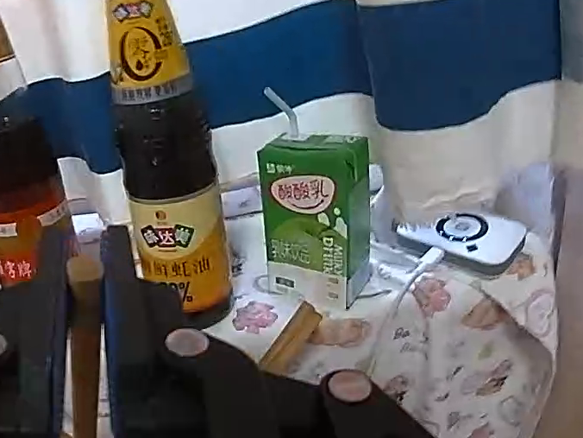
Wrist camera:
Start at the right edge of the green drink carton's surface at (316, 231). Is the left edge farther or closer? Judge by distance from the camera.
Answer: farther
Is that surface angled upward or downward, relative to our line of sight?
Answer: down
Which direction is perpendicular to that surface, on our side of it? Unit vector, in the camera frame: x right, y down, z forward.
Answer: x=-0.49, y=0.40, z=-0.77
